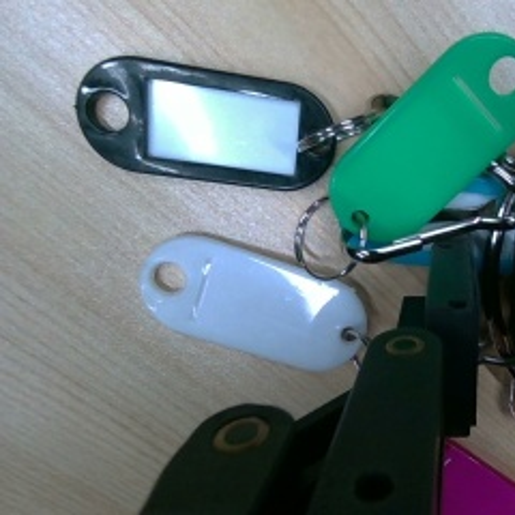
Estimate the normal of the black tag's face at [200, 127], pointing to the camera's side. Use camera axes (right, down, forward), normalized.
[-0.23, 0.23, -0.95]
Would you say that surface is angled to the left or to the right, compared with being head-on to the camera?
to the left
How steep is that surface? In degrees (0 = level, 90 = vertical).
2°
